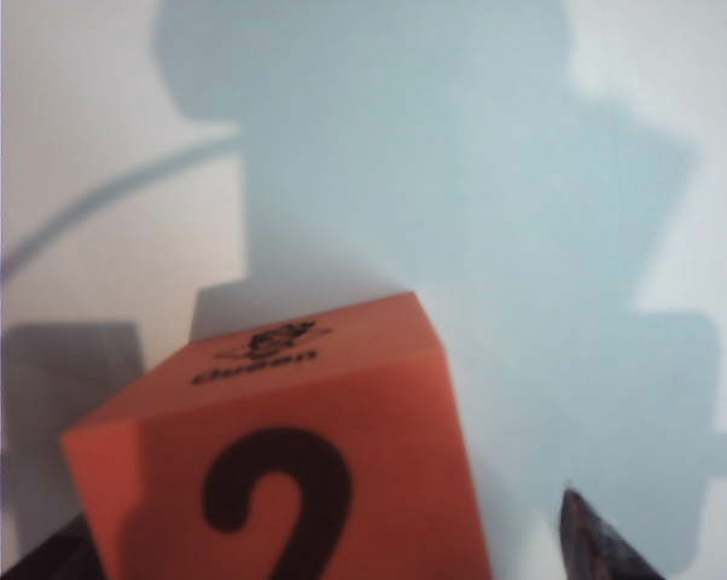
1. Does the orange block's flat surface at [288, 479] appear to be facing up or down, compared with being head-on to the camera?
down
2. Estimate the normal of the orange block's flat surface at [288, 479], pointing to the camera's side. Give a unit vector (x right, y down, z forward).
[-0.02, 0.09, -1.00]
